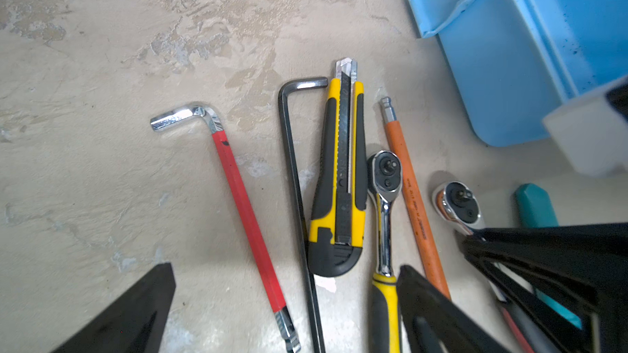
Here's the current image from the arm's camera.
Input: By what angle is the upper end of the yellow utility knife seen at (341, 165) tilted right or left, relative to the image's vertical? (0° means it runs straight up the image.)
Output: 4 degrees right
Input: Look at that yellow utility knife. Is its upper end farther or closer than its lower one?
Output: Farther
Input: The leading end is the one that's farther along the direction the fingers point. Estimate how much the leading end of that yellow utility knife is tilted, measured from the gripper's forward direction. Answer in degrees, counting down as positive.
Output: -47
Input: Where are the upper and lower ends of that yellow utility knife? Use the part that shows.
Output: (349, 58) and (334, 278)
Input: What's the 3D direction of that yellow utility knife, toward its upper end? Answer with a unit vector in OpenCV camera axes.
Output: (0.11, -0.98, 0.19)
